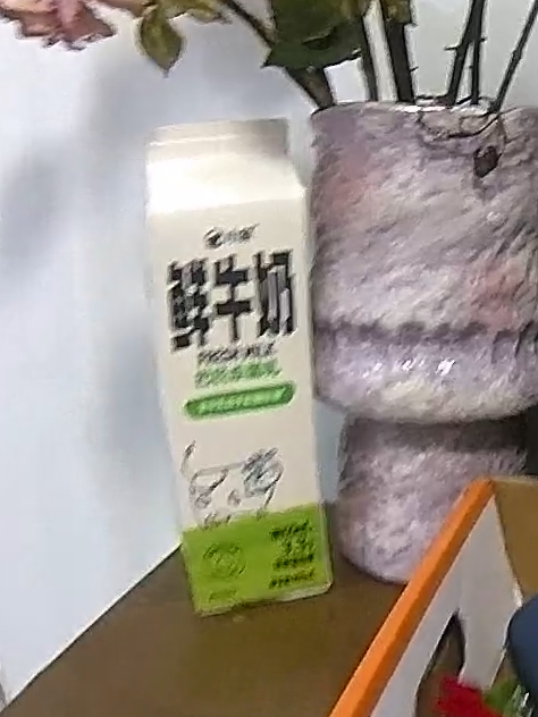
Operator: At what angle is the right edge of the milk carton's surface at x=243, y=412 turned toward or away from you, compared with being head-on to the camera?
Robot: away from me by 9 deg
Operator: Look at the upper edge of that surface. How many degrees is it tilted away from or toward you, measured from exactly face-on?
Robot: toward me by 15 deg
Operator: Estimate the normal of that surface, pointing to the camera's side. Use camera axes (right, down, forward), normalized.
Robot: [0.17, 0.21, -0.96]
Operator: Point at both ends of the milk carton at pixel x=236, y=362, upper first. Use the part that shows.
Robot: x=225, y=121 and x=265, y=603
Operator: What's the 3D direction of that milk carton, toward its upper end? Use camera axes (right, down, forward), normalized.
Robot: [-0.09, -0.98, -0.20]
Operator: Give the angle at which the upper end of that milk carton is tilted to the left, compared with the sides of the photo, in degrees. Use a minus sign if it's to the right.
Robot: 5
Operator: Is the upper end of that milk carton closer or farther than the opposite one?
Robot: closer
